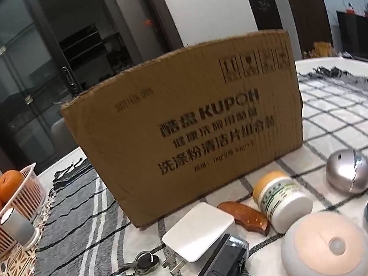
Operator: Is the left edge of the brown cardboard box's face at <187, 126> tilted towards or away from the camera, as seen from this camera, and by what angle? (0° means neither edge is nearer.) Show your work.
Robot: Normal (right, down, forward): [0.32, 0.30, -0.90]
Result: Towards the camera by 20°.
